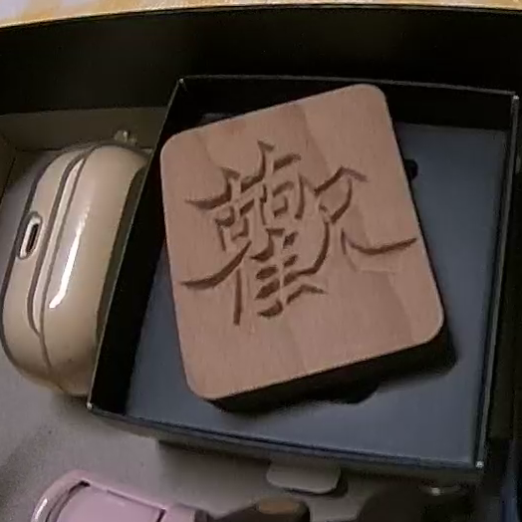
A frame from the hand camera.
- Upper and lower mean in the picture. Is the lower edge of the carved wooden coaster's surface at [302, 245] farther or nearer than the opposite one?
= Nearer
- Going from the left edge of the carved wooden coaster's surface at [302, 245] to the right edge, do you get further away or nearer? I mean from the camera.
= Nearer
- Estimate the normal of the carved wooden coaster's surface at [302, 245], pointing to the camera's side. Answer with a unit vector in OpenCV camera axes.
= [-0.27, -0.37, -0.89]
